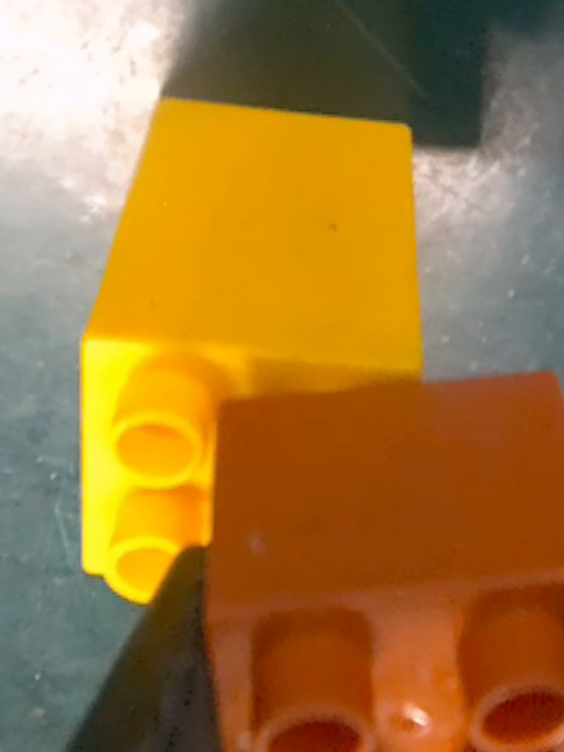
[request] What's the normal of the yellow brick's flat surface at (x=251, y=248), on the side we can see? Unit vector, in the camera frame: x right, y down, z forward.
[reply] [0.10, -0.68, -0.73]
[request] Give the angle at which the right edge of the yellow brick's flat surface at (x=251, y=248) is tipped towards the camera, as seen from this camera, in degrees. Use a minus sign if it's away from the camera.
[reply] -8
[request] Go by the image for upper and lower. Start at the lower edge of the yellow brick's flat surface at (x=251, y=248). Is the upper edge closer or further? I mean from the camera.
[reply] Further
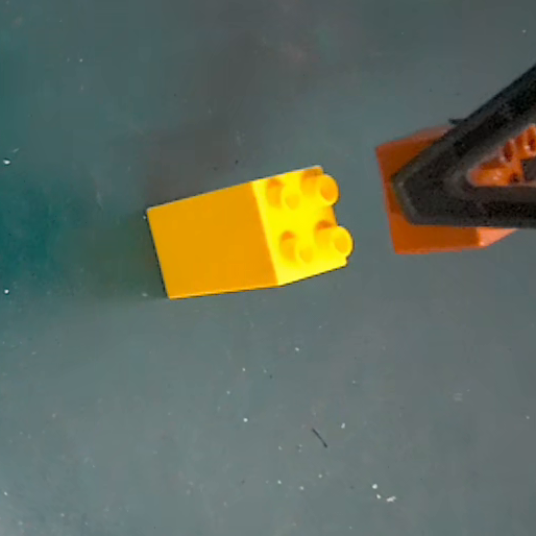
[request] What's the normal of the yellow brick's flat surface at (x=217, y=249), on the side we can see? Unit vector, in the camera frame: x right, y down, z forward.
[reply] [-0.58, 0.16, -0.80]
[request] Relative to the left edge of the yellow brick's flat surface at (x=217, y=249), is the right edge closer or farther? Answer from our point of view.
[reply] Closer
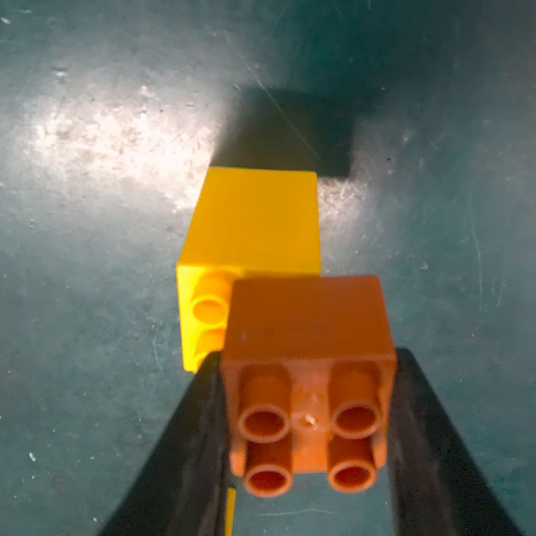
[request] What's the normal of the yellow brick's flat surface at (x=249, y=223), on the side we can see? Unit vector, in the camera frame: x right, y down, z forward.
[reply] [0.06, -0.75, -0.65]
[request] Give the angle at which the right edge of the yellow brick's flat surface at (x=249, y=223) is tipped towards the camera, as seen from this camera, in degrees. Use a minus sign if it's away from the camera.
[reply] -5
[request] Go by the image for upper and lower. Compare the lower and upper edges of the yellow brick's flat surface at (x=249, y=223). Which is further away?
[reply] Upper
